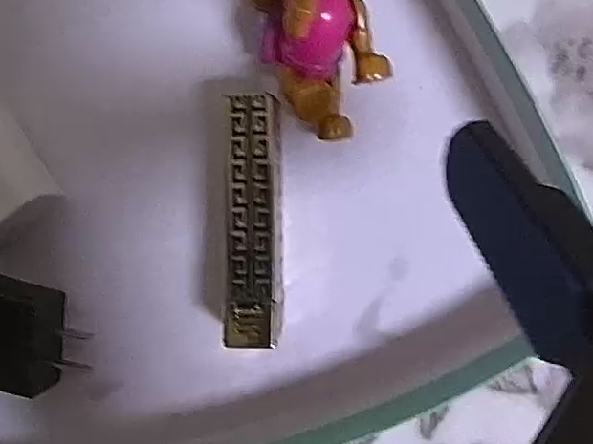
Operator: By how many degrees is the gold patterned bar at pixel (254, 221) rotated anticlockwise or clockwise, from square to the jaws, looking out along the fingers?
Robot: clockwise by 1°
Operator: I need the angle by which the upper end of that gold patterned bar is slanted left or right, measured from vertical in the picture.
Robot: 0°
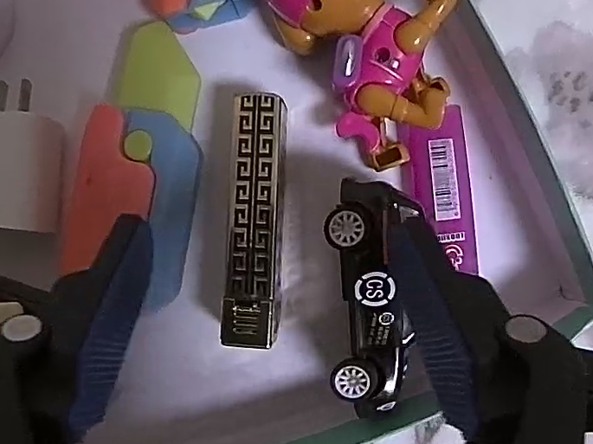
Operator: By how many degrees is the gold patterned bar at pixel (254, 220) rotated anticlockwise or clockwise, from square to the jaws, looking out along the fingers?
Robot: clockwise by 3°
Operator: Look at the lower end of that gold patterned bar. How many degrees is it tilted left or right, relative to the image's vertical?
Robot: left by 3°
